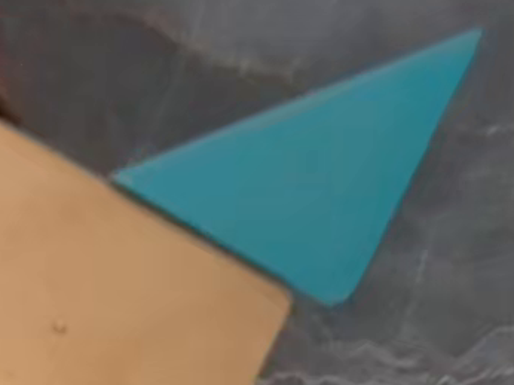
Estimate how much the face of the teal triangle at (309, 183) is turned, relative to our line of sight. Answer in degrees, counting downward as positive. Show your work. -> Normal (right, down, forward): x=0.15, y=0.02, z=-0.99
Result: 1
